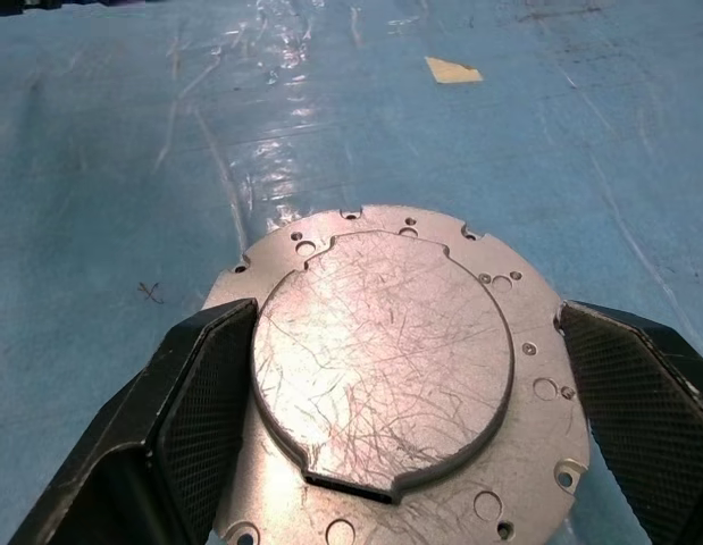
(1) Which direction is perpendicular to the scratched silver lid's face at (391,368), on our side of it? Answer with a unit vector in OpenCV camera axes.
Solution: [-0.04, -0.65, -0.76]
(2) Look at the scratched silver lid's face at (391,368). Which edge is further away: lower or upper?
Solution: The upper edge
